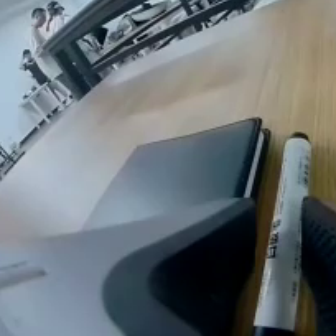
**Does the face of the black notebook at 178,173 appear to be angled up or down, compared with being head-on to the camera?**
Up

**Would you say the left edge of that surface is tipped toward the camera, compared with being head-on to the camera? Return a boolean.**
False

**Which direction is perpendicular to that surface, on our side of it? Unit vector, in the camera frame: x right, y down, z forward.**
x=-0.60, y=-0.63, z=-0.49

